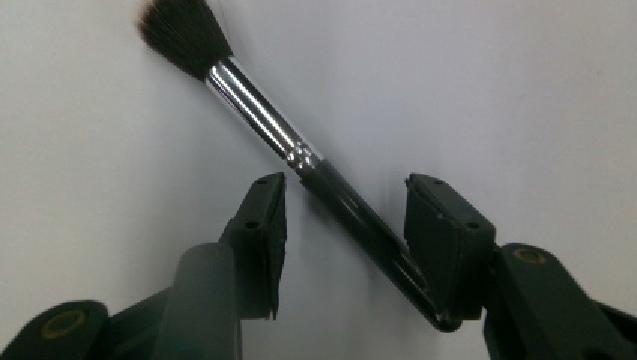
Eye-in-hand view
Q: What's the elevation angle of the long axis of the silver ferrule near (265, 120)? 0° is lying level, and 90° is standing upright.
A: 0°
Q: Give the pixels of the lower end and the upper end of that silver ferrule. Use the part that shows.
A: (313, 169) and (212, 66)
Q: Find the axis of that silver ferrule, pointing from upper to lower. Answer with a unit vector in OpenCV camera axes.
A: x=0.70, y=0.71, z=0.03
